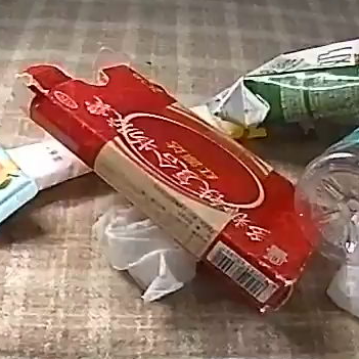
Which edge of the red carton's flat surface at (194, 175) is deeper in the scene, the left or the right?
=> Right.
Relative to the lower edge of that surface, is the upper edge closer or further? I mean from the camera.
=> Further.
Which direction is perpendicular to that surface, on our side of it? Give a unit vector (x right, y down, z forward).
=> (0.46, -0.70, -0.54)
